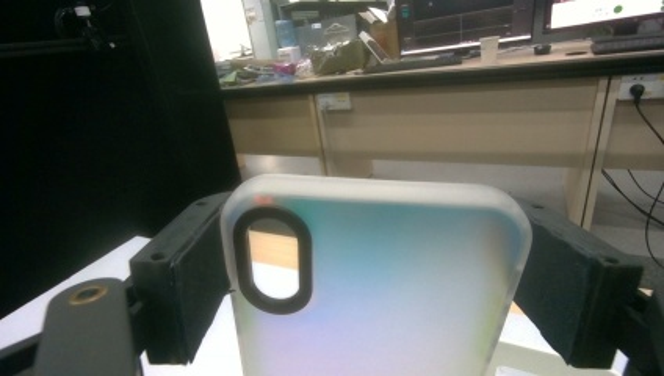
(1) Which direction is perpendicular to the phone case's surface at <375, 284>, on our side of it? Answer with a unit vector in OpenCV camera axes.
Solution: (-0.07, 0.36, -0.93)
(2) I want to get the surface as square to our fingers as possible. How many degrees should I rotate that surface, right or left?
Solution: turn it 4° right
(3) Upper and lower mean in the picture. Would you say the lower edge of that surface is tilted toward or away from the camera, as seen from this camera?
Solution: away from the camera
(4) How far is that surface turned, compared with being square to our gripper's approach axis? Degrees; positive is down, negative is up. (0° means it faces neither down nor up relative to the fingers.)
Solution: 3
